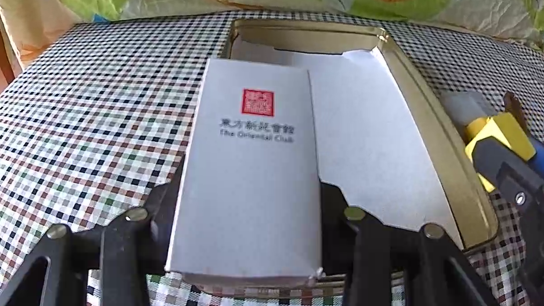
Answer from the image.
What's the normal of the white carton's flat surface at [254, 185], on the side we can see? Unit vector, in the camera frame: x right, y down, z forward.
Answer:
[0.16, -0.46, -0.88]
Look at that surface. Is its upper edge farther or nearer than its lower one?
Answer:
Farther
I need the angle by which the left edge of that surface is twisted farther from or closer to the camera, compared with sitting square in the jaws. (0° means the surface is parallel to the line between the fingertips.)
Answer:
4° closer to the camera
